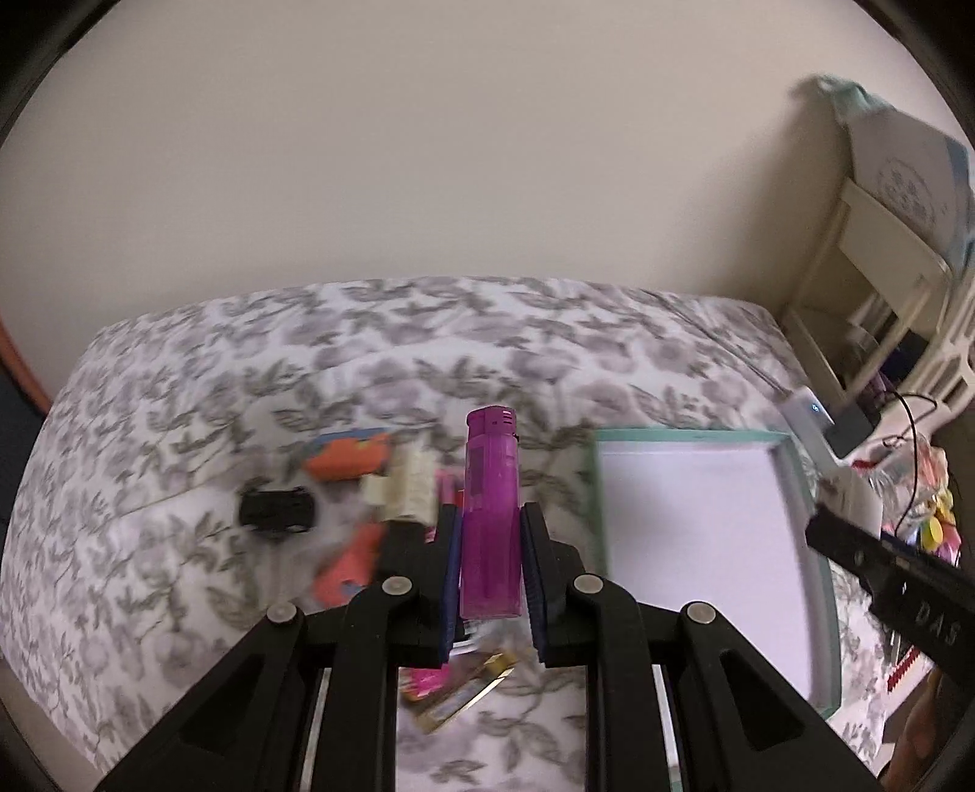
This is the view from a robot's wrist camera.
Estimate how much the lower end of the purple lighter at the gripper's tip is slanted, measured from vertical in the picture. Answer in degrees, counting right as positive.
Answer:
-1
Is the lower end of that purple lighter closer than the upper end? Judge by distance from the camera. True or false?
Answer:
True.
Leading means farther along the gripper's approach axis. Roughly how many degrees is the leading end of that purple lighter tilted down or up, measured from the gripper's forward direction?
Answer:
Up by 41°.
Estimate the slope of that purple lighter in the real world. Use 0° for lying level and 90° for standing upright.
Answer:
1°.
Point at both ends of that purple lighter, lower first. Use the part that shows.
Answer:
column 489, row 619 and column 491, row 405
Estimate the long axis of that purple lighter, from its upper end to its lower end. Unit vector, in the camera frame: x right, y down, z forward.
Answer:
(-0.01, 0.80, -0.60)
